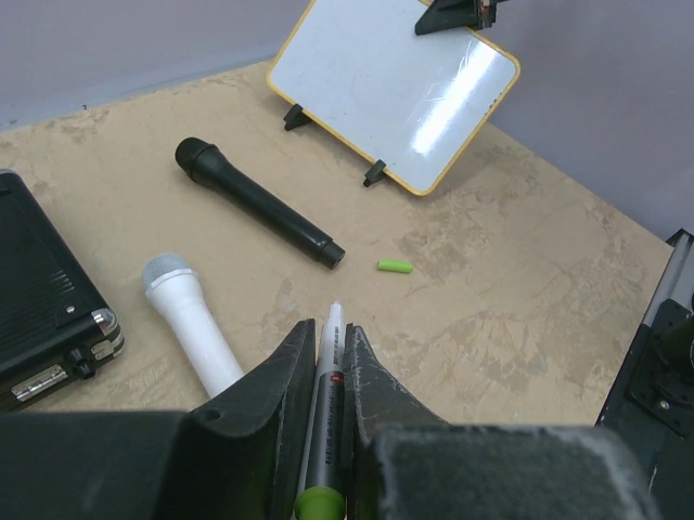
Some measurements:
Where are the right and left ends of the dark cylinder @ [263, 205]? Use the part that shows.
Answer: [340, 260] and [179, 145]
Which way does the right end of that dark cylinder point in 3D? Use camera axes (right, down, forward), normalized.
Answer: [0.81, 0.57, -0.13]
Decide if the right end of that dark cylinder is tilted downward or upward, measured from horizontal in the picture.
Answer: down
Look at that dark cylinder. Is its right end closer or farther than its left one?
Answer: closer
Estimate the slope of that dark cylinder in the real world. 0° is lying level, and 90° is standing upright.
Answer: 4 degrees
